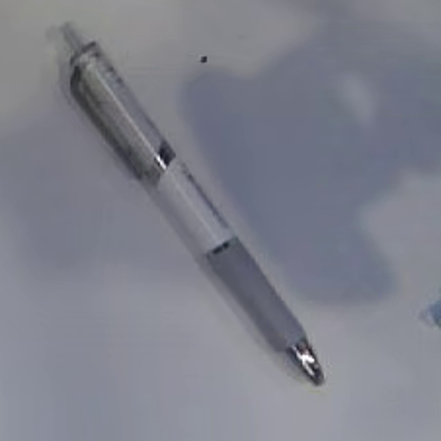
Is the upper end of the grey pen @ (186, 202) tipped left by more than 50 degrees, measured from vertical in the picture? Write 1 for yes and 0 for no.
0

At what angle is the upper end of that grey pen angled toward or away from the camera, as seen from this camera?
3 degrees away

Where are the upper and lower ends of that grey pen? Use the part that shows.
(56, 31) and (324, 382)

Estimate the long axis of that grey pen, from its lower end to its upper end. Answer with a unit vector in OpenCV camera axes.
[-0.58, -0.81, 0.01]

